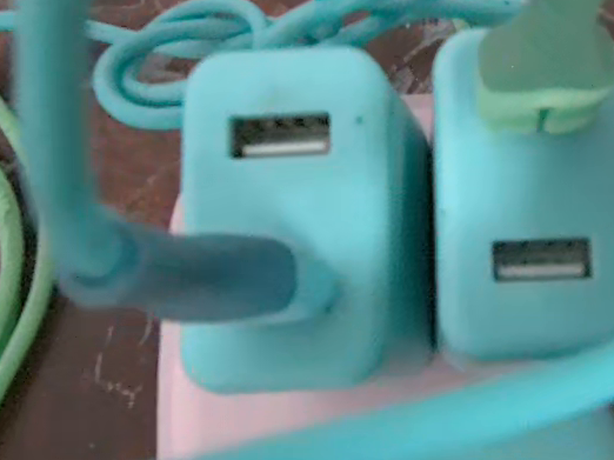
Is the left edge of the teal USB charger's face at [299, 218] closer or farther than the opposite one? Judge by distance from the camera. farther
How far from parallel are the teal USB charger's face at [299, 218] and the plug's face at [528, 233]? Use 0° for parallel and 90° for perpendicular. 4 degrees
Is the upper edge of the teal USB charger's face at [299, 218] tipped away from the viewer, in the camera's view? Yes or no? yes
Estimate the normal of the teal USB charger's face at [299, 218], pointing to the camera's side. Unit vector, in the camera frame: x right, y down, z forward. [-0.25, -0.13, -0.96]
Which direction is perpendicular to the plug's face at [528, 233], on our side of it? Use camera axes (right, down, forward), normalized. [-0.18, -0.11, -0.98]
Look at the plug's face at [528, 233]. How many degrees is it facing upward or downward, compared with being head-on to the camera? 6 degrees up
